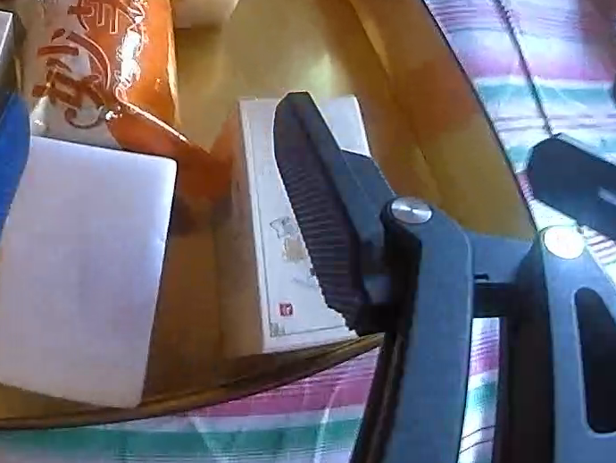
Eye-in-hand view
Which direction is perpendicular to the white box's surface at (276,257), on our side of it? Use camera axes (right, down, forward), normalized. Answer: (0.36, -0.26, -0.90)
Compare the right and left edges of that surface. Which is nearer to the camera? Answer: The left edge.
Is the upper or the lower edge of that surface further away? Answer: The upper edge.
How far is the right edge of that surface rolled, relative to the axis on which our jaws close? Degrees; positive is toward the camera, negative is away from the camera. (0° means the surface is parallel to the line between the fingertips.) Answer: -6
